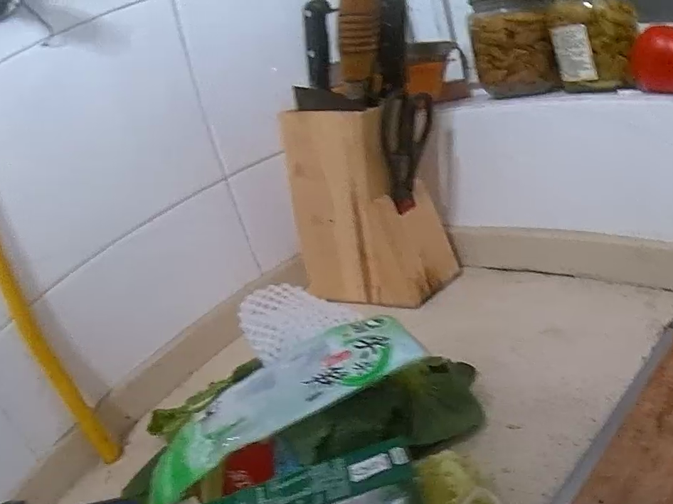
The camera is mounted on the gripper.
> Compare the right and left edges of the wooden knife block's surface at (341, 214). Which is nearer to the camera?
Right
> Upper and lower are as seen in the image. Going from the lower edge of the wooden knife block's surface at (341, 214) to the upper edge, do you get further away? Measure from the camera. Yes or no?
No
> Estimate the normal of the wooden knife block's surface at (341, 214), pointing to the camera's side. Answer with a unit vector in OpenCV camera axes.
(-0.67, 0.42, -0.61)
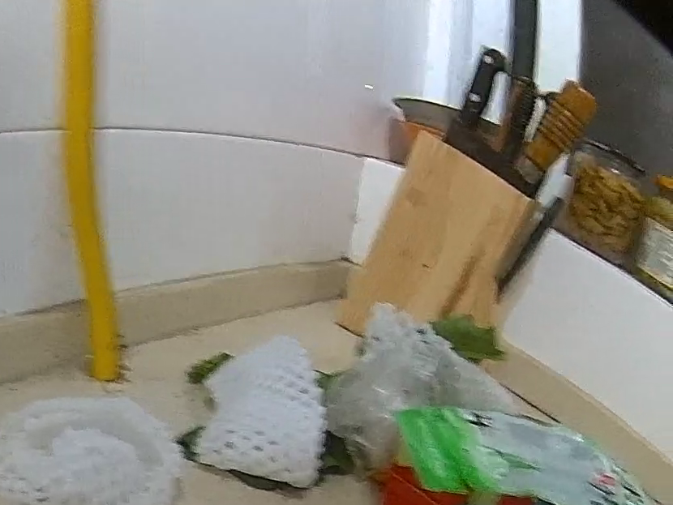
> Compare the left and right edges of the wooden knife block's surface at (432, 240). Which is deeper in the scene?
Left
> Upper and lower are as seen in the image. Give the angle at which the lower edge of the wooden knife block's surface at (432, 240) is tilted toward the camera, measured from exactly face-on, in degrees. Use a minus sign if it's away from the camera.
-2
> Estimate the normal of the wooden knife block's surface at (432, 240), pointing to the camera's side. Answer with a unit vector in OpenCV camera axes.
(-0.46, 0.07, -0.89)
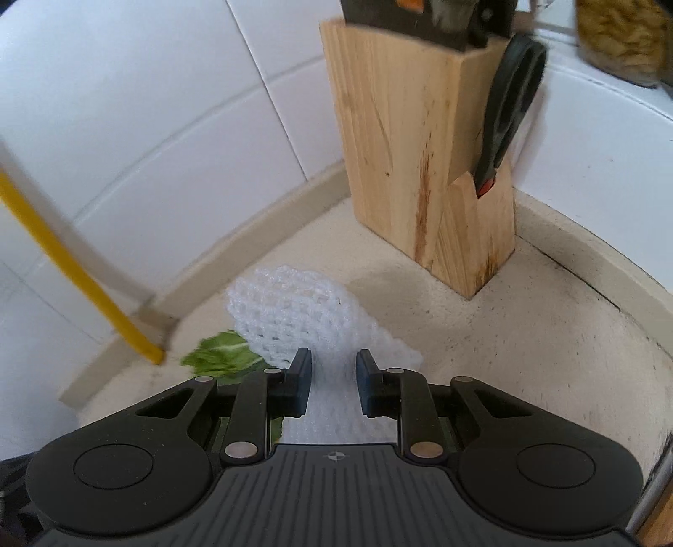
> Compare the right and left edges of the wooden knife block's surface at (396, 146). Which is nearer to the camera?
Right
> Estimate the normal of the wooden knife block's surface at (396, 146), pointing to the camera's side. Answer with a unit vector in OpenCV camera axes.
(-0.74, 0.64, -0.23)
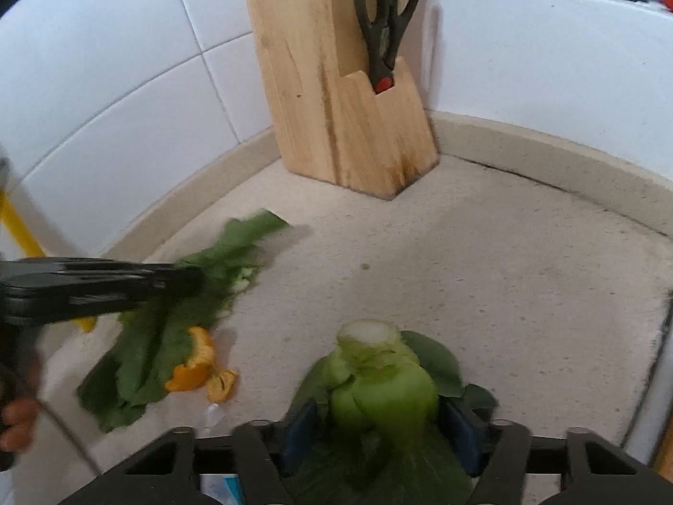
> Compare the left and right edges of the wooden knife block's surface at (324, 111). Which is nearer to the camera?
Right
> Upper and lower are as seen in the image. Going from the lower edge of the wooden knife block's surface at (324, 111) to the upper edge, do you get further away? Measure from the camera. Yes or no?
No
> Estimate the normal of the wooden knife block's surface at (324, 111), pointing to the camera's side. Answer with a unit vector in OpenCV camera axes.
(-0.69, 0.60, -0.41)
